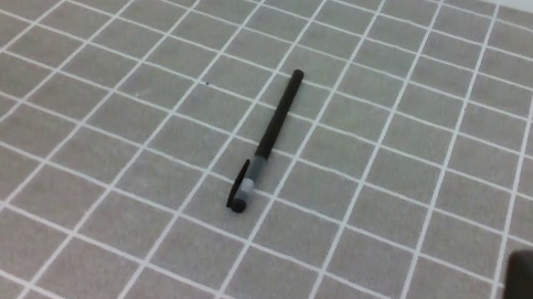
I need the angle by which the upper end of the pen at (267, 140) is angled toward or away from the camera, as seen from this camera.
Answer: 44 degrees away.
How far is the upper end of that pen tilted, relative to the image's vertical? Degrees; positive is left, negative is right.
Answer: -26
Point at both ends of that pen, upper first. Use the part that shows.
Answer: (301, 70) and (232, 210)
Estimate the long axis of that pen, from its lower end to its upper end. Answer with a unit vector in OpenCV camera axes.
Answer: (0.32, -0.66, 0.68)
